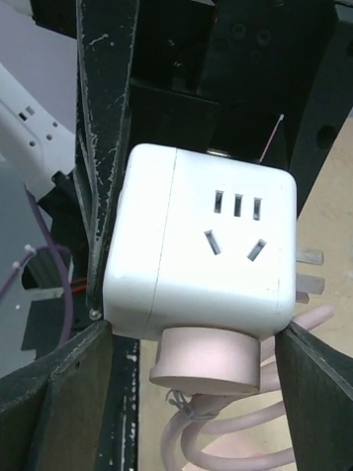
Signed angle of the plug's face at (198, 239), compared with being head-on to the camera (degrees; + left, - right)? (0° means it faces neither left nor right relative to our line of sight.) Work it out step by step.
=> Normal (right, down, forward): [0.09, -0.39, -0.92]
Result: -8
